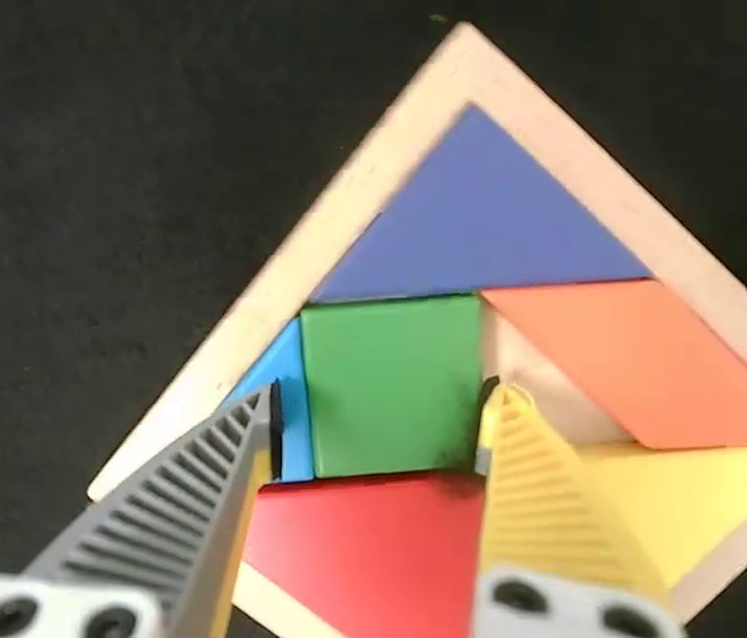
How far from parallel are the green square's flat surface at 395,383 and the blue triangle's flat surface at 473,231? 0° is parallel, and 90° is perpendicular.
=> 3°
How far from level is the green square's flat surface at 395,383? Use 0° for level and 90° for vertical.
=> 2°
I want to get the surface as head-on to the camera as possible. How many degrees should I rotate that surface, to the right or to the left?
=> Turn it to the left by 8°
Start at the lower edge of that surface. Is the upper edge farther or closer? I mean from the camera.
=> Closer
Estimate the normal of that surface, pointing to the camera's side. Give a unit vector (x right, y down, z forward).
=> (0.10, 0.21, -0.97)
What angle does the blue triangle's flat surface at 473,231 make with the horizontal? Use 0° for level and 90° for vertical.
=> 4°
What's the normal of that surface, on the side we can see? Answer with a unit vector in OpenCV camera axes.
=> (0.07, 0.25, -0.97)
